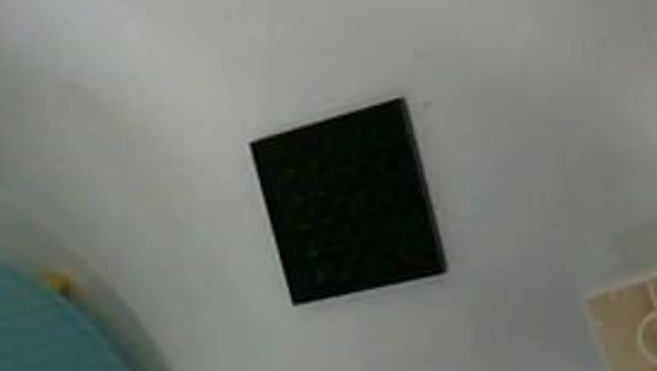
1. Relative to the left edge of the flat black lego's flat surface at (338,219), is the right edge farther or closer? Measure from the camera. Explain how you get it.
Normal (right, down, forward): x=-0.45, y=0.07, z=-0.89
Result: Closer
